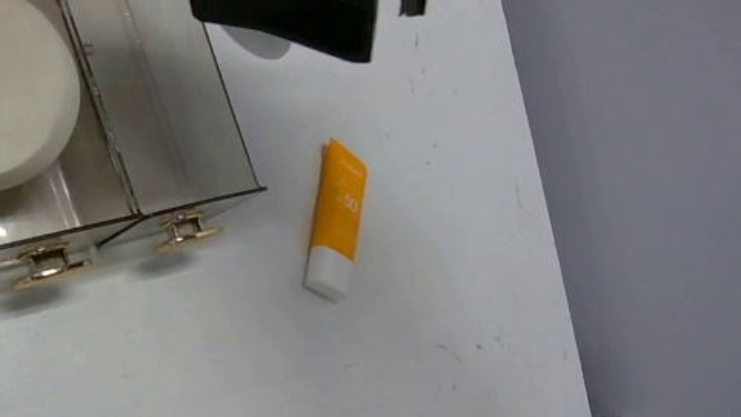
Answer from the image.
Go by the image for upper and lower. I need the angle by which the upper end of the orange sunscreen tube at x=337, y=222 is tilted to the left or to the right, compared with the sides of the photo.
9 degrees right

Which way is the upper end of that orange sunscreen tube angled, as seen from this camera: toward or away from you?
Away

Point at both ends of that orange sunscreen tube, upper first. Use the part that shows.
x=350, y=141 and x=324, y=298

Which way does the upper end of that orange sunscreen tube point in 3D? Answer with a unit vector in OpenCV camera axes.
x=0.11, y=-0.83, z=0.55

